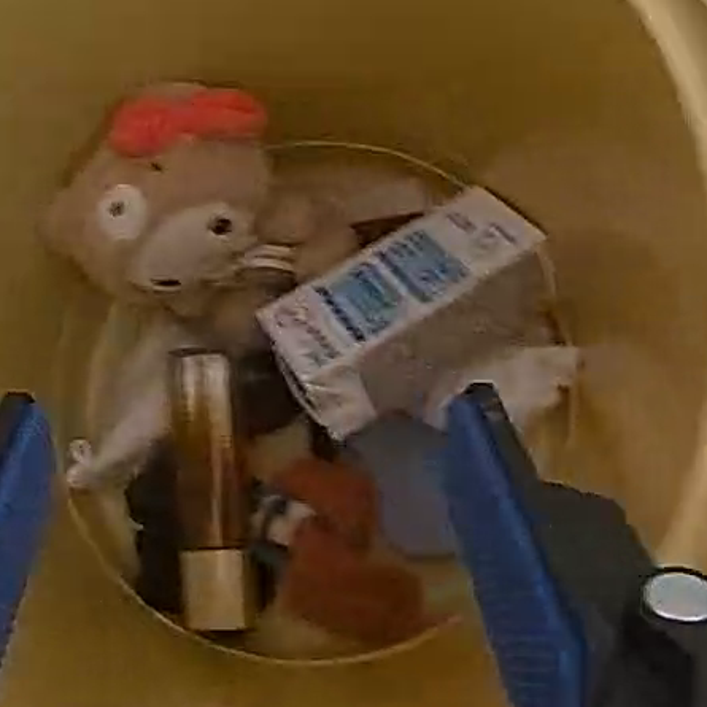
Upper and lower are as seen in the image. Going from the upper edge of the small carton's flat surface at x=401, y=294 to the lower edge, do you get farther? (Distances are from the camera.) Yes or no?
No.

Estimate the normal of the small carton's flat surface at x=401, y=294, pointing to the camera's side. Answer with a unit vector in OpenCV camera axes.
(-0.24, -0.55, -0.80)

